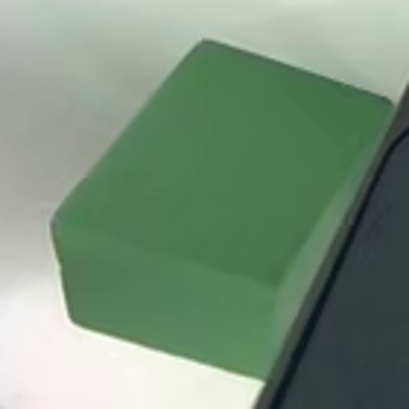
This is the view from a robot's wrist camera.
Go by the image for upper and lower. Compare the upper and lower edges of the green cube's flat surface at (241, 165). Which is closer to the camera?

lower

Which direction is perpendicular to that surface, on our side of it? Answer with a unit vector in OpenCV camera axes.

[-0.11, -0.47, -0.87]

